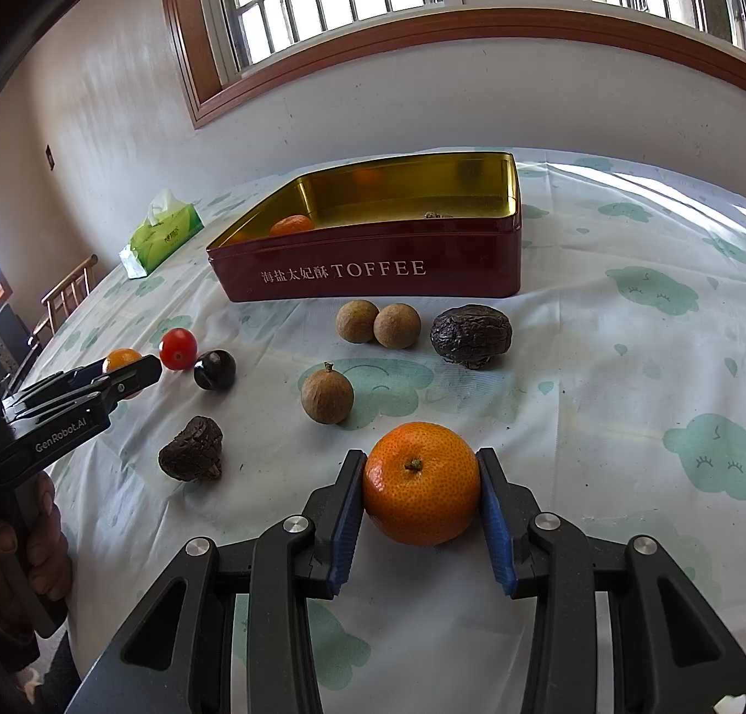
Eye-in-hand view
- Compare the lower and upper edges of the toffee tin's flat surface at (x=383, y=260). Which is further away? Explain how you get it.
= Normal (right, down, forward): (-0.30, 0.70, -0.64)
Result: lower
